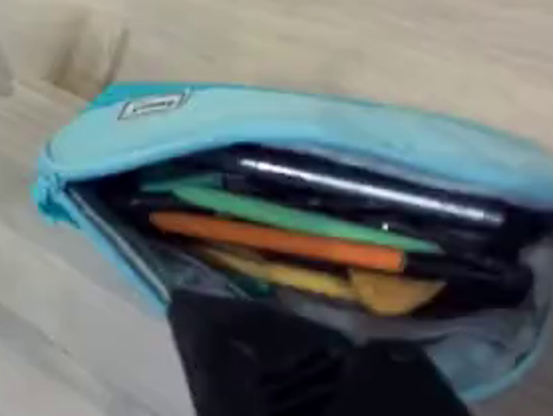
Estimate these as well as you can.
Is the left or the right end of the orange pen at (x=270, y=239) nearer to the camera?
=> right
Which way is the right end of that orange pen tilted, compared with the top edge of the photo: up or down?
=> down
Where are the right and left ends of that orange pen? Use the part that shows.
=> (x=405, y=264) and (x=149, y=217)
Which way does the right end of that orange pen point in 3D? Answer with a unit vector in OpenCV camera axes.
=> [0.95, 0.17, -0.27]
